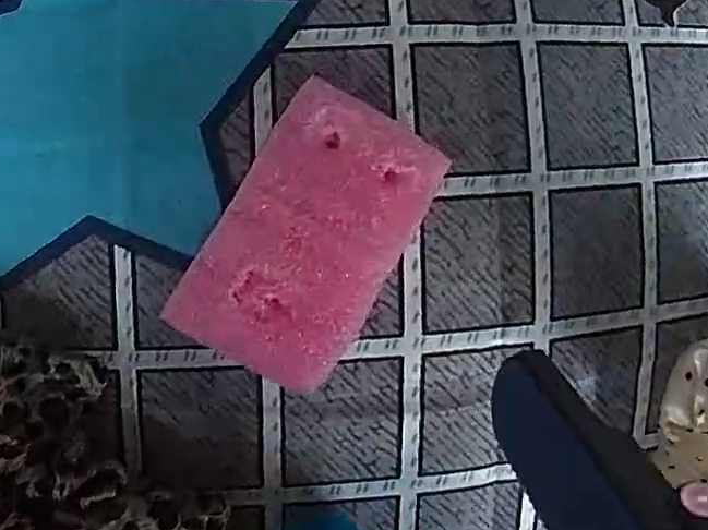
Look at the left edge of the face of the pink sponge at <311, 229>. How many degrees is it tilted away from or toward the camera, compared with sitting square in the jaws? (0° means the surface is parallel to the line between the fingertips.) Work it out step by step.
Normal (right, down, forward): (0.18, 0.09, -0.98)
Line between the fingertips: (0.97, -0.01, 0.23)
Result: 2 deg away
